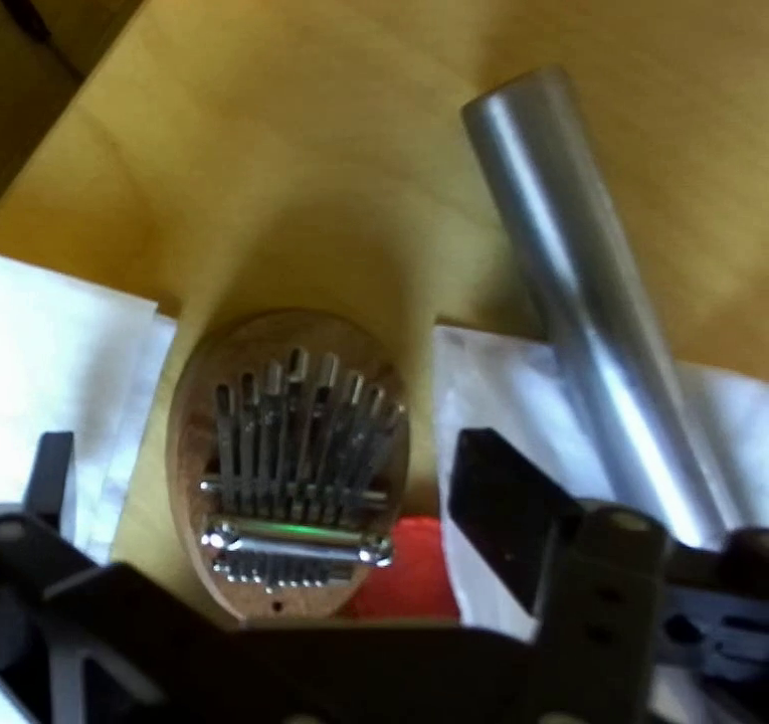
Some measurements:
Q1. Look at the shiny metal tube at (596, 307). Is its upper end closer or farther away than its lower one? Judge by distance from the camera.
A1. Closer.

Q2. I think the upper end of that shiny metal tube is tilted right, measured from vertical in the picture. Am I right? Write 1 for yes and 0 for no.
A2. 0

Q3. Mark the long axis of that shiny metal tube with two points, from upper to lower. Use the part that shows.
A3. (512, 80) and (687, 550)

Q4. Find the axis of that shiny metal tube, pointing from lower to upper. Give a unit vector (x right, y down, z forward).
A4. x=-0.34, y=-0.93, z=-0.16

